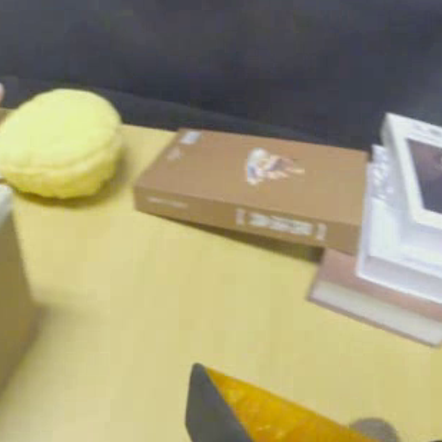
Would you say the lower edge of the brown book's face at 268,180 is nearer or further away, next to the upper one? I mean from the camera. nearer
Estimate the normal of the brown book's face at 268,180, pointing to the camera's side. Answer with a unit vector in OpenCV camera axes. (0.00, -0.78, -0.63)
